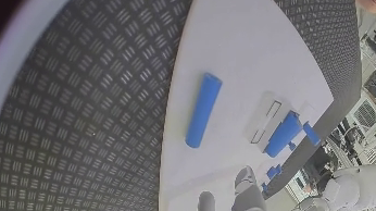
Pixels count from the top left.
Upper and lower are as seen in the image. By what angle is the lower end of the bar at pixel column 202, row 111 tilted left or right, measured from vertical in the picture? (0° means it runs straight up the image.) 17° left
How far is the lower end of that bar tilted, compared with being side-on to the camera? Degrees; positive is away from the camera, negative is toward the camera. 23
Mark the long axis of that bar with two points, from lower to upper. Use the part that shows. column 191, row 147 and column 214, row 75
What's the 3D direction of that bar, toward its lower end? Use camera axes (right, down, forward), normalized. [-0.26, 0.89, 0.37]
